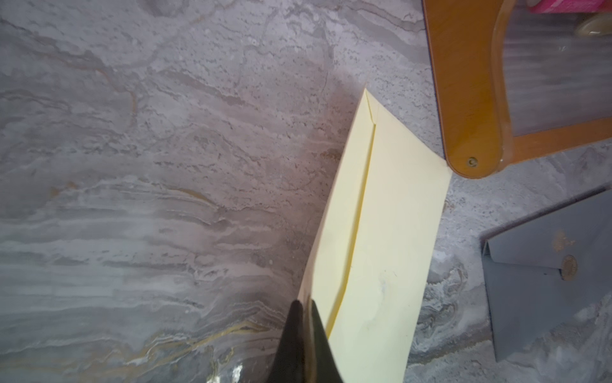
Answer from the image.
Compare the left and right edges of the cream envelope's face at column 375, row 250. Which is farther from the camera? Right.
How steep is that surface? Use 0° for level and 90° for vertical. 2°.
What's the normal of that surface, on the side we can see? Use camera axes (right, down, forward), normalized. (0.33, 0.02, -0.94)
